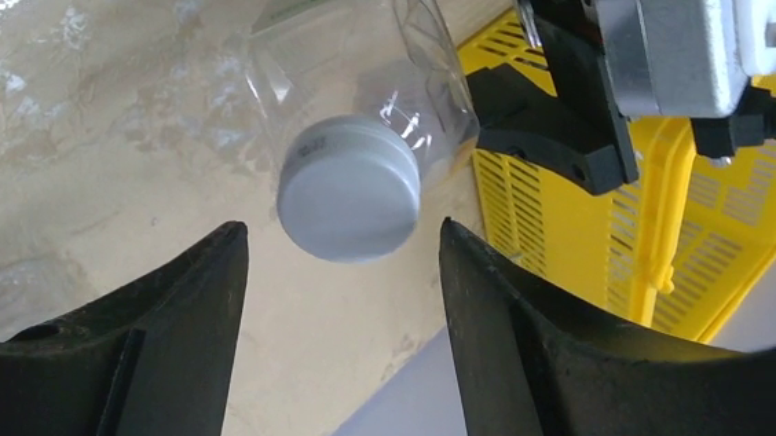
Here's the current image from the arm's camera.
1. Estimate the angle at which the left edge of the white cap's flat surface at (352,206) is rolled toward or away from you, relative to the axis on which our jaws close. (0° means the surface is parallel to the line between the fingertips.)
1° toward.
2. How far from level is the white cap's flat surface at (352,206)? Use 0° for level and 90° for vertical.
35°.
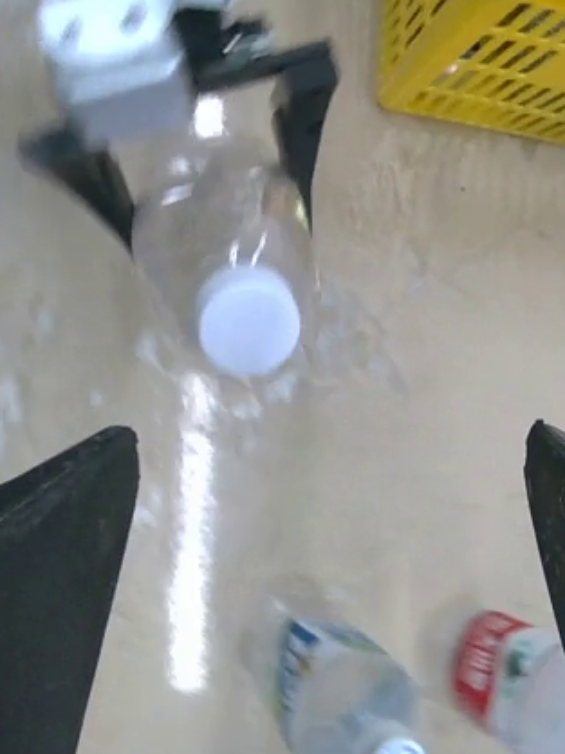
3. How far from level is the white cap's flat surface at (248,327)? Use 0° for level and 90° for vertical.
31°.
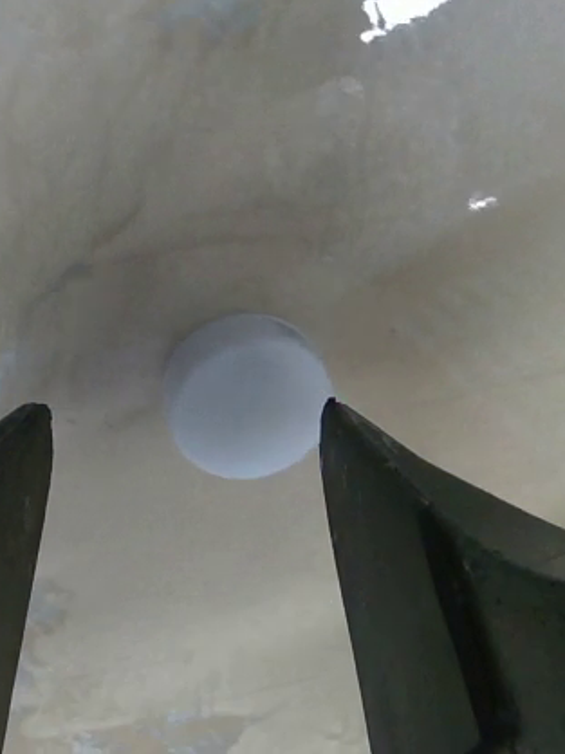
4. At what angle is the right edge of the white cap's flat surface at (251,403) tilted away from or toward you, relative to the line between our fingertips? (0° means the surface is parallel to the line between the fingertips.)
9° away.
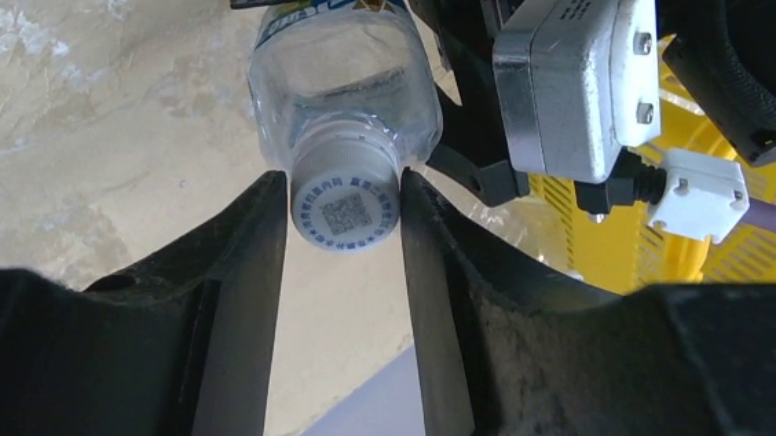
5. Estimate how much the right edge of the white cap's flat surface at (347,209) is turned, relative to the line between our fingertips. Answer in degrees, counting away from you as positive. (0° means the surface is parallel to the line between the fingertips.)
6
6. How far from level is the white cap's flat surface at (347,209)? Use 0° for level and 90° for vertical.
26°.
